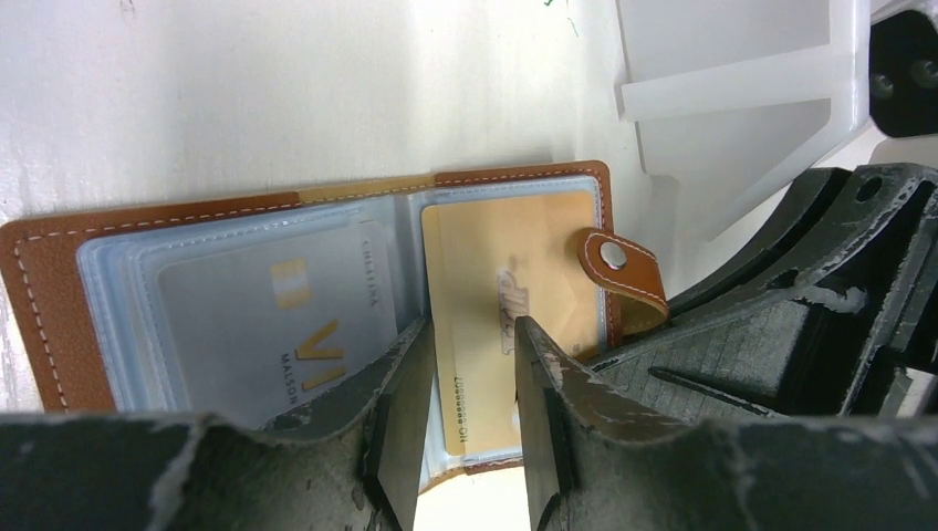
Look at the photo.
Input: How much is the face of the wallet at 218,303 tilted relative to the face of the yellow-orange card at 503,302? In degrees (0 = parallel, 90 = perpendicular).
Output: 19°
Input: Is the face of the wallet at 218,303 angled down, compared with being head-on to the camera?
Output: yes
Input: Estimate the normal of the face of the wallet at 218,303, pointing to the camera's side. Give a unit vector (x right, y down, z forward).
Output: (0.52, 0.10, -0.85)
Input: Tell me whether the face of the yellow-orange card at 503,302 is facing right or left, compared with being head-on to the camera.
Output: right
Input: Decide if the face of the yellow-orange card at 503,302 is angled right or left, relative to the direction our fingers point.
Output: right
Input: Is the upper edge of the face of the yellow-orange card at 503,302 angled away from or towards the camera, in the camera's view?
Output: towards
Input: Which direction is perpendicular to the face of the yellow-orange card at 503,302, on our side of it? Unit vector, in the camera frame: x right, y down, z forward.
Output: (0.22, 0.15, -0.97)
